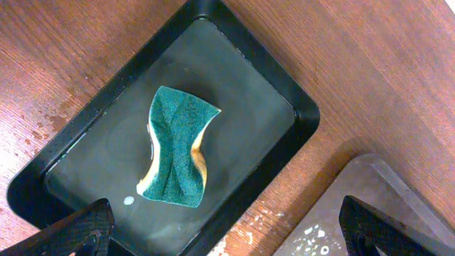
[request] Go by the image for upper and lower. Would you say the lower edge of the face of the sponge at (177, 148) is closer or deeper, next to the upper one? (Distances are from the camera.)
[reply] deeper
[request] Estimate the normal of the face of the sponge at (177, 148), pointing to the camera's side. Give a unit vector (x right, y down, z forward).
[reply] (0.20, 0.08, -0.98)
